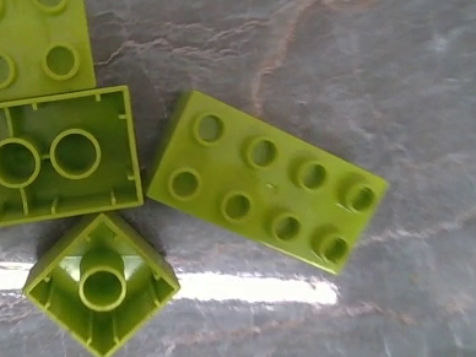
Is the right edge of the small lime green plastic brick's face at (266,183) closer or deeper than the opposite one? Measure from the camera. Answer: Deeper
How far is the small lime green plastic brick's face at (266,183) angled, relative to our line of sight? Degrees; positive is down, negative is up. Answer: 10
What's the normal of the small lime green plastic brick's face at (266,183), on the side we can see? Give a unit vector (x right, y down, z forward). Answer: [0.30, 0.16, -0.94]
